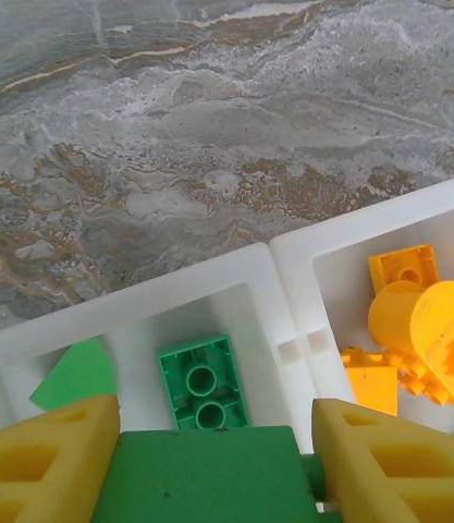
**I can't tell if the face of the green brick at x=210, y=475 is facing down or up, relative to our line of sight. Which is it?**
up

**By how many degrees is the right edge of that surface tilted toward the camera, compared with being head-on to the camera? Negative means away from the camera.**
5

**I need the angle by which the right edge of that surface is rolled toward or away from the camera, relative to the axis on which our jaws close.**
toward by 3 deg

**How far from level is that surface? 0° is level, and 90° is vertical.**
70 deg

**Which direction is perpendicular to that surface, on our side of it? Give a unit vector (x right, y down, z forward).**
x=-0.05, y=-0.95, z=-0.31

